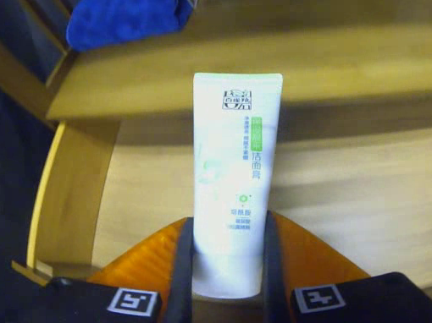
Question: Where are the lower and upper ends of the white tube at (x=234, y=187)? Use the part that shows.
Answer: (x=223, y=300) and (x=244, y=71)

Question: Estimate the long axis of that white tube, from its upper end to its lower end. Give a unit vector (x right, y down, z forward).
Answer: (-0.07, 0.98, 0.18)

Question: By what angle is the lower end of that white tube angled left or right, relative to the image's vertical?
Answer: left by 5°

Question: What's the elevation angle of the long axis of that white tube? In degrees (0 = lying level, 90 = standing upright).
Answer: 29°

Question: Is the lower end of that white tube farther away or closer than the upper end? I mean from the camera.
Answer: farther away

